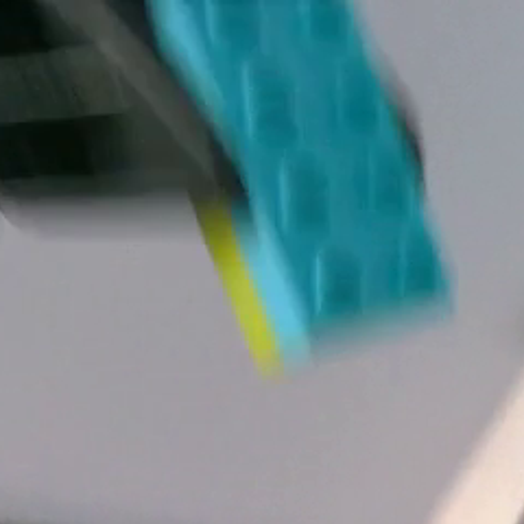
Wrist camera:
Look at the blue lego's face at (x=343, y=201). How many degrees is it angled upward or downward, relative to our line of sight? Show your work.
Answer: Normal (right, down, forward): (0.18, -0.23, -0.96)
Result: 17 degrees up
